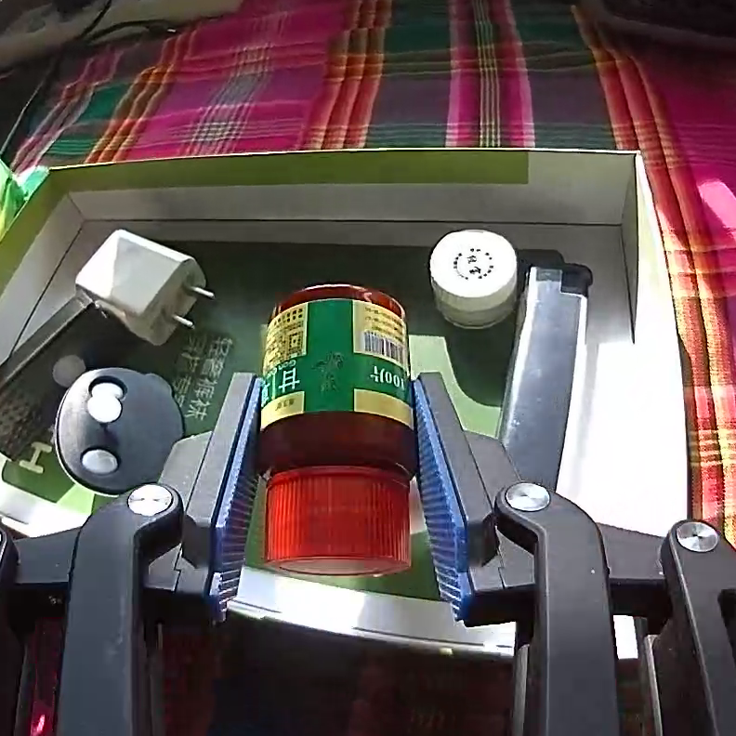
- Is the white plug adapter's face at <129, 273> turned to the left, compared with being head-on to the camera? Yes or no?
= Yes.
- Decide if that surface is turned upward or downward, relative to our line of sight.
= Up.
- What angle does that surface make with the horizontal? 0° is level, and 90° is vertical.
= 2°.
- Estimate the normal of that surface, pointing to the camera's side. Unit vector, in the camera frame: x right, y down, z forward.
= [-0.13, -0.46, -0.88]
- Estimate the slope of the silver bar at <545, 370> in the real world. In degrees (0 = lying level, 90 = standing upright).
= 3°.
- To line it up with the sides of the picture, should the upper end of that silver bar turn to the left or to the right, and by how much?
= Turn it 7° left.
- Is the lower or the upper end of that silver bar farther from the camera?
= Upper.
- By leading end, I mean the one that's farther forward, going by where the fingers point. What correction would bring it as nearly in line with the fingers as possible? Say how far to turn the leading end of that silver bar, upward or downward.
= Turn it 40° down.
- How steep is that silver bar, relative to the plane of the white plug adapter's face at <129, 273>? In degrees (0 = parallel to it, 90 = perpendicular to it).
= 2°.
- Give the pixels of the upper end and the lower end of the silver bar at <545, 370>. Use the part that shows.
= <556, 253> and <526, 486>
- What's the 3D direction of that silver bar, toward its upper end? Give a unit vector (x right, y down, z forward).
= [0.26, -0.88, 0.39]
